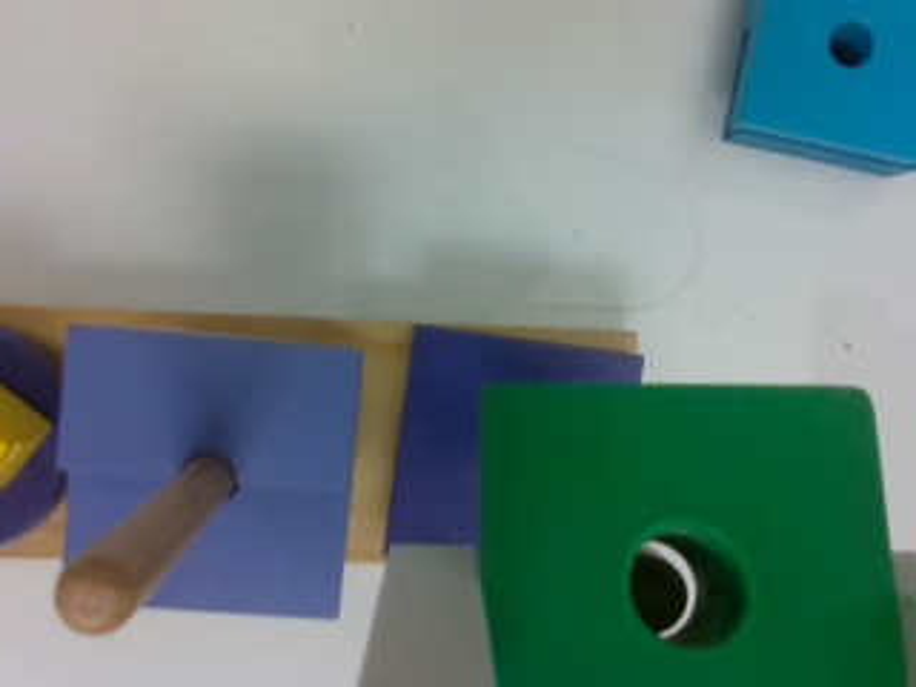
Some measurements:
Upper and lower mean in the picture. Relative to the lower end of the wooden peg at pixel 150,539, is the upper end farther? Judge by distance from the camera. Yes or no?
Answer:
Yes.
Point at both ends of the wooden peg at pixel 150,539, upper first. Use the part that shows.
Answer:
225,459 and 69,625
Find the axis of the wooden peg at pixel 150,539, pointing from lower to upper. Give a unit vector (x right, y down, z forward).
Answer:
x=-0.07, y=-0.08, z=0.99
